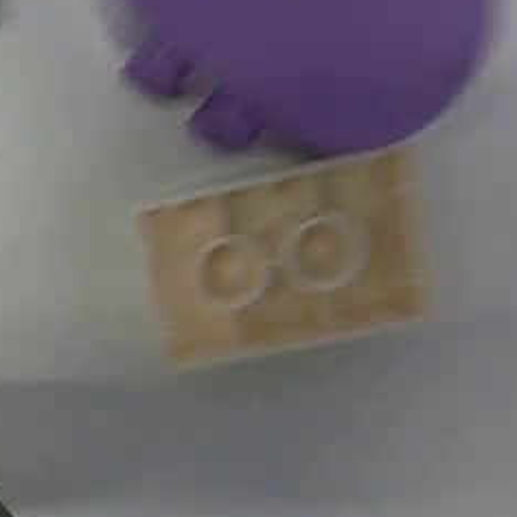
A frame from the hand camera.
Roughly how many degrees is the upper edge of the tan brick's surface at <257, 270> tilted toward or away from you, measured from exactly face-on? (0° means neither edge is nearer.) 6 degrees toward
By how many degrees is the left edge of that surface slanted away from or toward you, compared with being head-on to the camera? 10 degrees toward
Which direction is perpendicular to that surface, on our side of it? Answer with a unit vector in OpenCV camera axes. (0.18, 0.09, -0.98)
